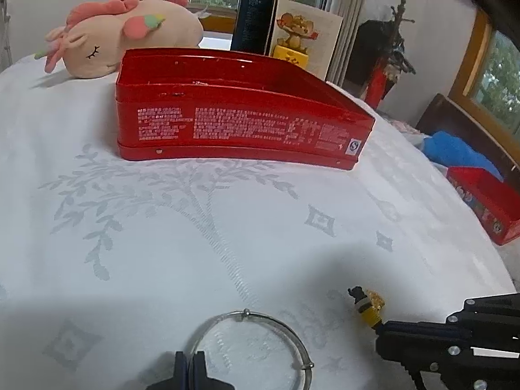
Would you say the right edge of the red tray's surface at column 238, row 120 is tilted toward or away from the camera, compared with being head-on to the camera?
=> away
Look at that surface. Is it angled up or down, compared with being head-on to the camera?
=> down
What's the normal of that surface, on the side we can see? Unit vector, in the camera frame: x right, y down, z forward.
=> x=0.32, y=0.62, z=-0.72
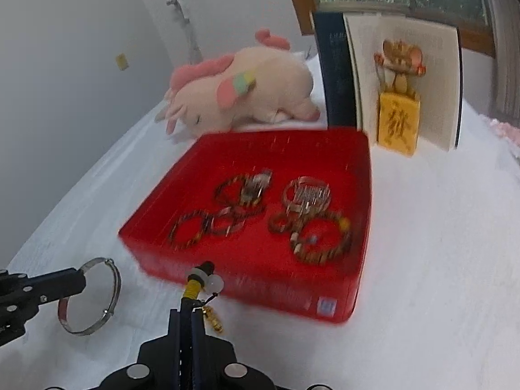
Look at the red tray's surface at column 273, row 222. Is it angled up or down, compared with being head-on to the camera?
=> up
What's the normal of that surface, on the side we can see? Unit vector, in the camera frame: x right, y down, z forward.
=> x=-0.21, y=-0.77, z=-0.60
